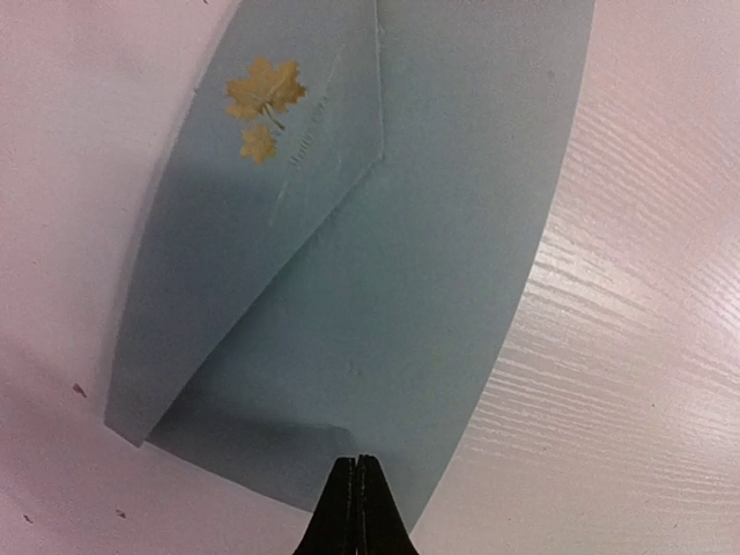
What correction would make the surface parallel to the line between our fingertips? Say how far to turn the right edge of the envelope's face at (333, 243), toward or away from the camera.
turn it away from the camera by 1 deg
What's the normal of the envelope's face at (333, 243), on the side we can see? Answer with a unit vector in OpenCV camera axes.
(0.00, 0.08, -1.00)
